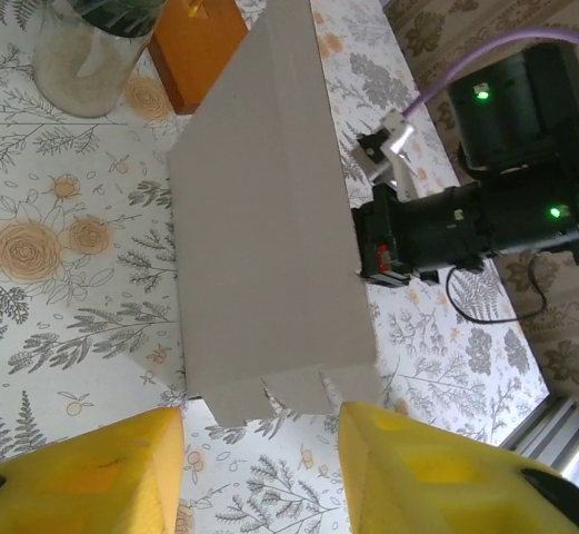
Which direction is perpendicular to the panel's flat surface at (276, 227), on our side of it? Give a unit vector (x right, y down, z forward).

(-0.80, -0.01, -0.60)

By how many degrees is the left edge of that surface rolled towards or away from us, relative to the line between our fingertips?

Away by 57 degrees

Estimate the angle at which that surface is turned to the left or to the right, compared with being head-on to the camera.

Left by 55 degrees

